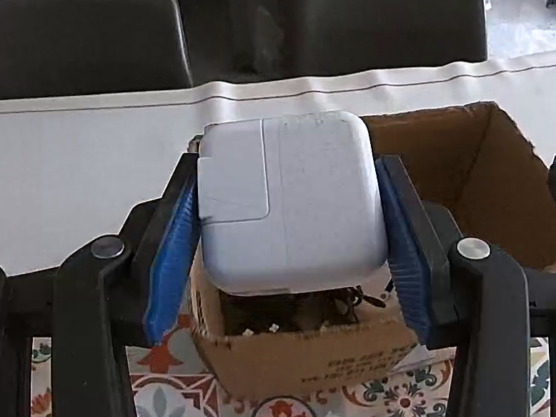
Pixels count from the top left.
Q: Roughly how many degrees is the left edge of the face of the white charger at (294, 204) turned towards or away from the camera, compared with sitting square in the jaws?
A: 5° away from the camera
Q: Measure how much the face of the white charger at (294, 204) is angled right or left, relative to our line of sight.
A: 3° left
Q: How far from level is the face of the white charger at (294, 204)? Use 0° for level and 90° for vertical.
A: 24°
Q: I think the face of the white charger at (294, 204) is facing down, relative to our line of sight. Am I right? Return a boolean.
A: false
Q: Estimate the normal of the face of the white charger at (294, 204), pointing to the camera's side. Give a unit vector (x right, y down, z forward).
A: x=-0.09, y=-0.24, z=-0.97
